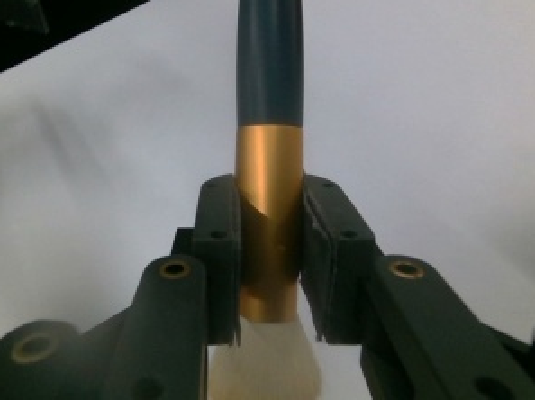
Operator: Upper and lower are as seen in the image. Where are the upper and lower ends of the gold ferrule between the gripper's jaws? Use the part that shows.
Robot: [270, 125] and [271, 322]
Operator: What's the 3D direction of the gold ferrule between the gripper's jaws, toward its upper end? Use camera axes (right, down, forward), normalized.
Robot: (0.00, -1.00, -0.05)
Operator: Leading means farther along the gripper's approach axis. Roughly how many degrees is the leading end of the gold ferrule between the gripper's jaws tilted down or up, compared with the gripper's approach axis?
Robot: Up by 72 deg
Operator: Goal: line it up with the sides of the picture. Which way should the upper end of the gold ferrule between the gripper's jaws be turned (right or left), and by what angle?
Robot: 0 deg
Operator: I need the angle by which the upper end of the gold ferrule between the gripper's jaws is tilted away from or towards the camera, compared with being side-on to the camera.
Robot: Towards the camera by 6 deg
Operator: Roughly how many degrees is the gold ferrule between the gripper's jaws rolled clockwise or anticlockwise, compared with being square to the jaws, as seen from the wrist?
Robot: Anticlockwise by 1 deg
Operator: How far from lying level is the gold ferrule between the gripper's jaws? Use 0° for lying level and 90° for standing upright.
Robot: 39 deg
